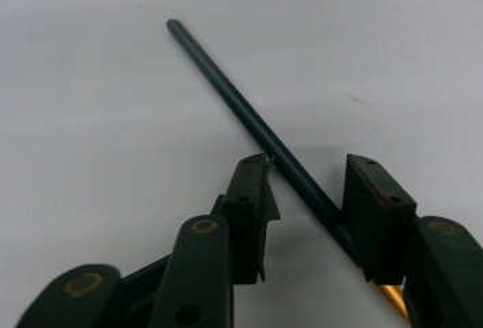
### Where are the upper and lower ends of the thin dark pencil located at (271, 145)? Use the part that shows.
(169, 19) and (366, 262)

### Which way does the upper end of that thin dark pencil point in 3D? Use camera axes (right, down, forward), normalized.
x=-0.63, y=-0.78, z=0.05

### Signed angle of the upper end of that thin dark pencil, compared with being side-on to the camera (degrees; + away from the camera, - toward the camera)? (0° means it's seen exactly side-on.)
3

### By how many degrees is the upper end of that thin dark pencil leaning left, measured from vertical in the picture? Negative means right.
39

